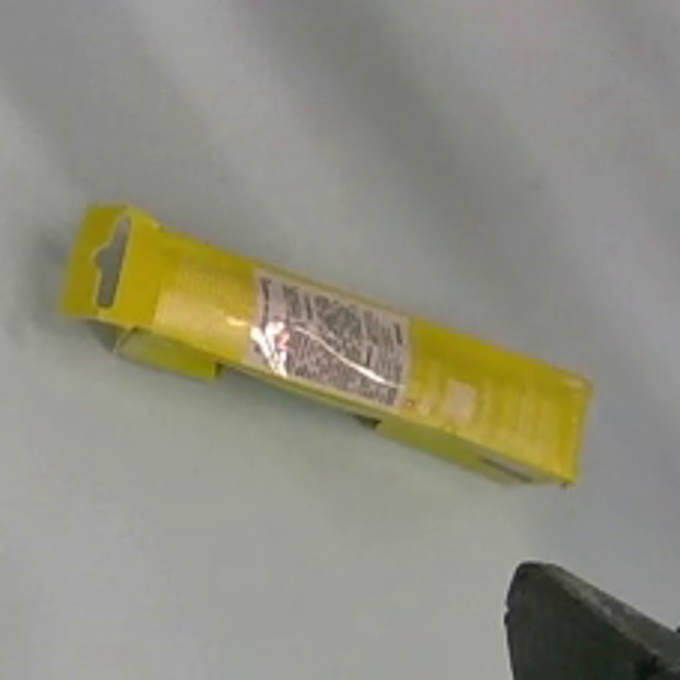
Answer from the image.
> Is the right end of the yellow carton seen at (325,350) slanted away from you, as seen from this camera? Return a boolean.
true
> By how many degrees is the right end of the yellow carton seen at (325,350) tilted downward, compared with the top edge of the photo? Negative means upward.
20
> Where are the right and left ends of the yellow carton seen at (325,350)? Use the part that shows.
(588,445) and (71,259)
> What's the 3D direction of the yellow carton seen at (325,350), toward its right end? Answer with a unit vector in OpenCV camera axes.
[0.85, 0.32, 0.42]
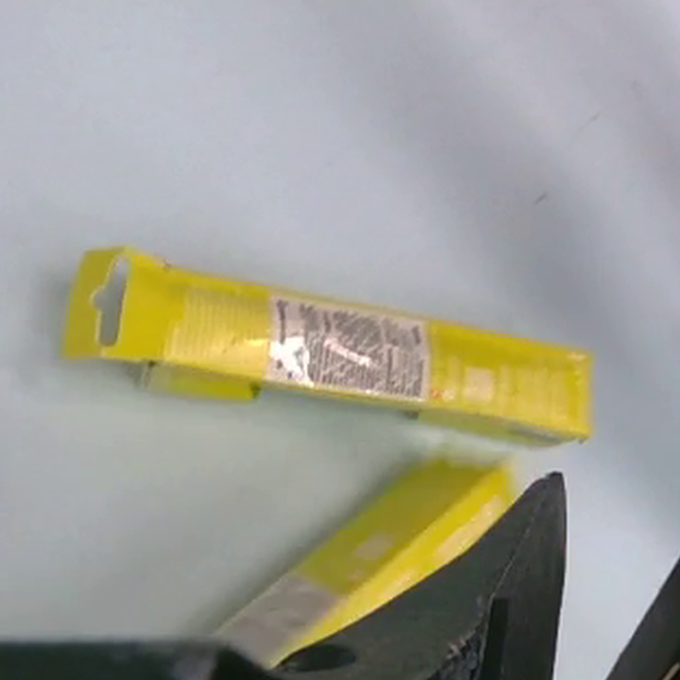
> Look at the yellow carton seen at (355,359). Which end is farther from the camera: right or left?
the right end
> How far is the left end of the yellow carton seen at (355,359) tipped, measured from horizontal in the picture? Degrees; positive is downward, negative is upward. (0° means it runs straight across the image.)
-10
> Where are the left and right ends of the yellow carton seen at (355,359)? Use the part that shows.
(68,308) and (595,401)
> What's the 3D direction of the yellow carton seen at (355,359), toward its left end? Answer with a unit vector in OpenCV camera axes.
[-0.95, -0.18, -0.27]
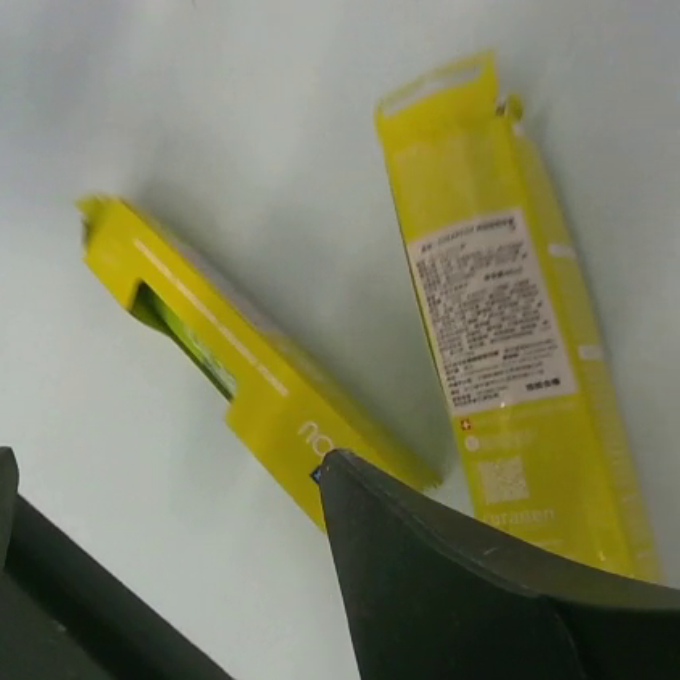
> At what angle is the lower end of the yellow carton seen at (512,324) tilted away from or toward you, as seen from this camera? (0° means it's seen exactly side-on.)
11° toward me
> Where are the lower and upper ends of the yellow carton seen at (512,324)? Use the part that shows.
(592,586) and (432,72)
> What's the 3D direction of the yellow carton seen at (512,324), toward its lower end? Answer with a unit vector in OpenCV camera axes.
[0.24, 0.95, -0.21]
